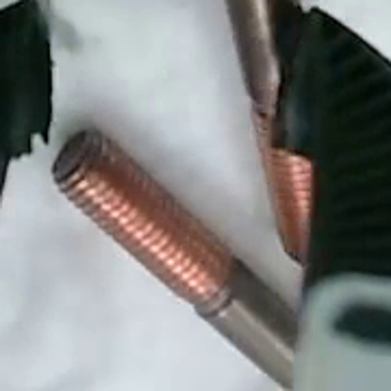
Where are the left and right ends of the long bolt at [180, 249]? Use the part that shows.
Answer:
[65, 144] and [306, 365]
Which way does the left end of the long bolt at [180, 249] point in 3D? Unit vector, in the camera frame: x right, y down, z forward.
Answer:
[-0.63, -0.57, -0.52]
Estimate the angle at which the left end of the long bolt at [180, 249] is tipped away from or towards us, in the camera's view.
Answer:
34 degrees towards.
